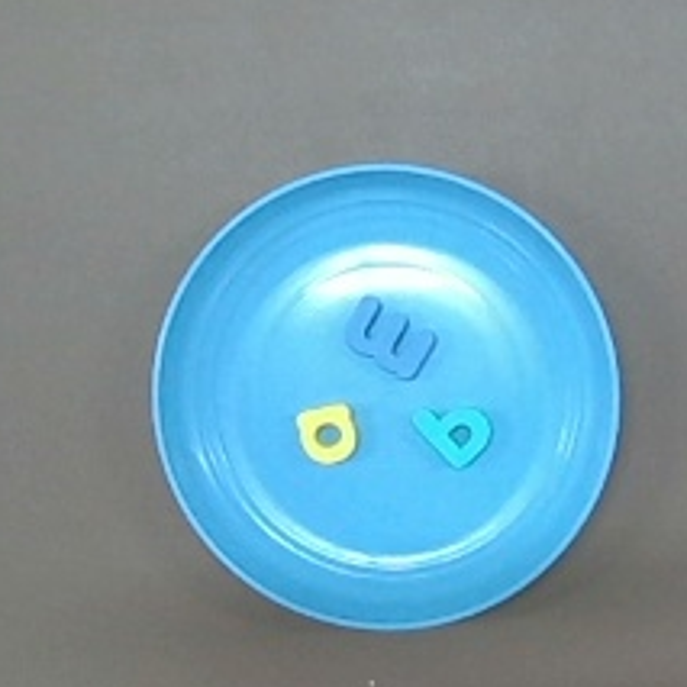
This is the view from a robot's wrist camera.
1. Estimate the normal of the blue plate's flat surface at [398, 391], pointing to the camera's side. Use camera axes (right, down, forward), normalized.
(-0.13, 0.03, -0.99)
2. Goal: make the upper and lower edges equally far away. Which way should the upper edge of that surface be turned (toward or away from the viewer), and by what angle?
Turn it 4° away from the viewer
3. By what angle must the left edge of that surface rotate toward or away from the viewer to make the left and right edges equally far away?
Turn it 5° toward the viewer
